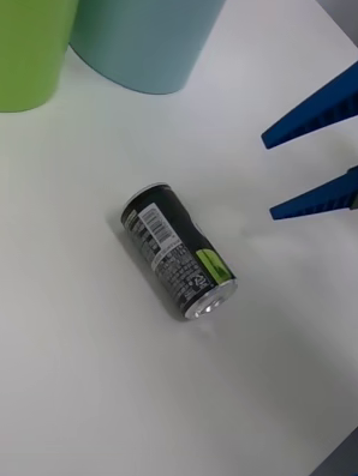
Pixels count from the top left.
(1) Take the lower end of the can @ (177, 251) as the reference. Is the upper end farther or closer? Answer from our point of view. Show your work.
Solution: Ends: upper (138, 192); lower (215, 308)
Axis, lower to upper (right, down, forward): x=-0.52, y=-0.77, z=0.38
Result: Farther
